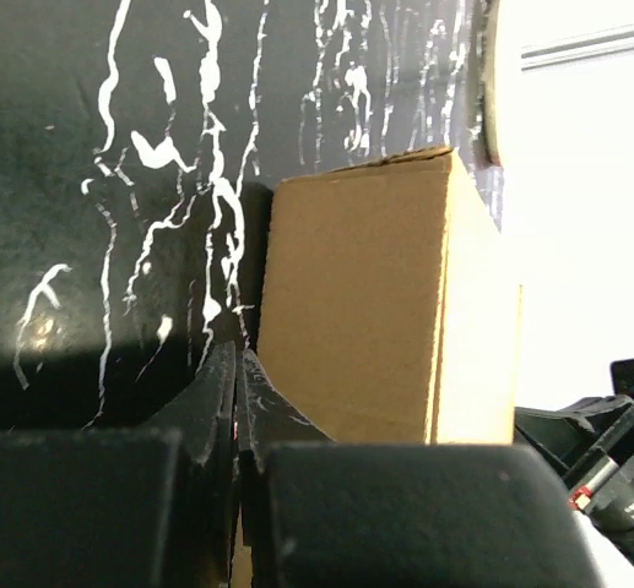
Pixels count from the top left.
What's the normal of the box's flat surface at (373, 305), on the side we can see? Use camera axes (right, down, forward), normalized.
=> x=-0.42, y=-0.22, z=-0.88
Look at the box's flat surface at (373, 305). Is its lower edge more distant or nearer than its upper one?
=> nearer
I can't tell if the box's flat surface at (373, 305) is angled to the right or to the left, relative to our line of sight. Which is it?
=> to the left
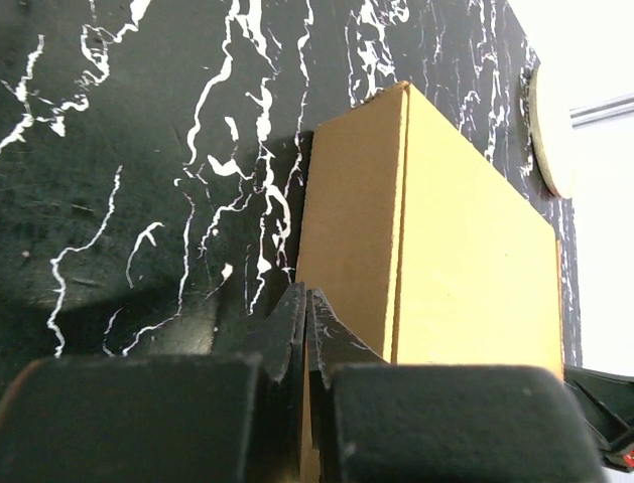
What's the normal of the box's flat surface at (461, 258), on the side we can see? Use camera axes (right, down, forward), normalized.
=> x=0.73, y=-0.16, z=-0.66
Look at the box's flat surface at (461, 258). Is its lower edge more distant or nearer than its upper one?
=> nearer
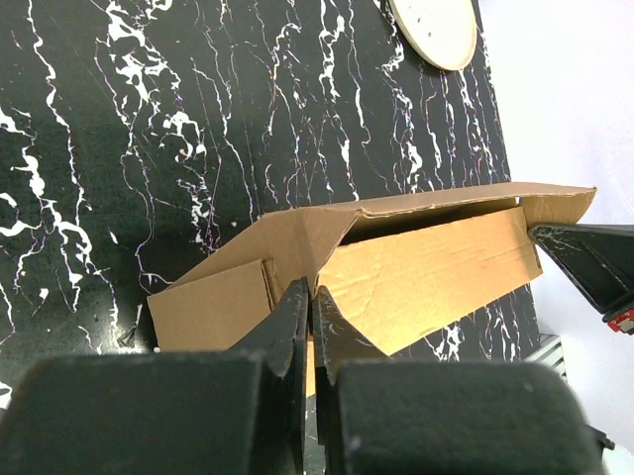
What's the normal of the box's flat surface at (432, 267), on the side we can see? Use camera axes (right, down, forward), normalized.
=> x=0.64, y=-0.19, z=-0.74
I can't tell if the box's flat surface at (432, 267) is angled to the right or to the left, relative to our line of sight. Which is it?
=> to the right
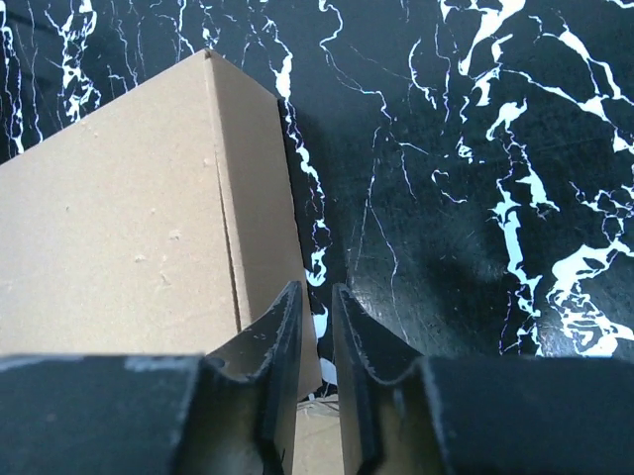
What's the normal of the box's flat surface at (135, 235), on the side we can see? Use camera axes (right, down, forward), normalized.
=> x=-0.47, y=-0.06, z=-0.88
